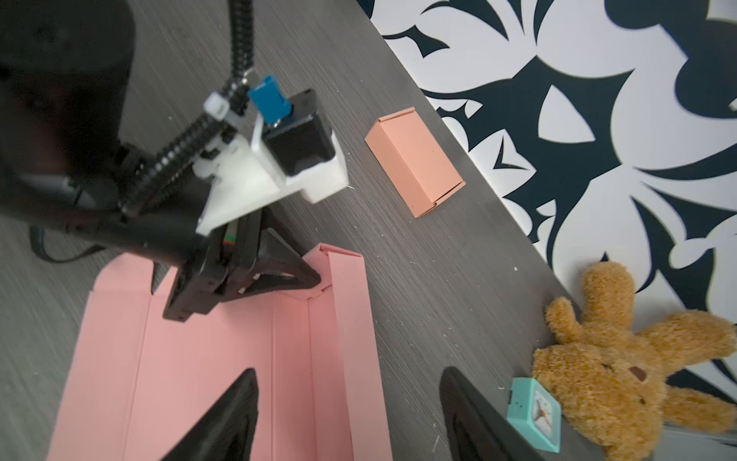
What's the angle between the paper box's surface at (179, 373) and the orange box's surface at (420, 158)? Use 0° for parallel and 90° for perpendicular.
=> 2°.
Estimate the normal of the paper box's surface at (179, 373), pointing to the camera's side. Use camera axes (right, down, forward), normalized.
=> [0.49, -0.41, -0.77]
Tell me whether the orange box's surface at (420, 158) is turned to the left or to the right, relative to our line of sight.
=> Right.
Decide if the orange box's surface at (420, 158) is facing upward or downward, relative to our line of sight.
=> Up.
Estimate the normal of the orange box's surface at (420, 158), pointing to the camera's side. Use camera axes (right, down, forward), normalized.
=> [0.50, -0.38, -0.78]
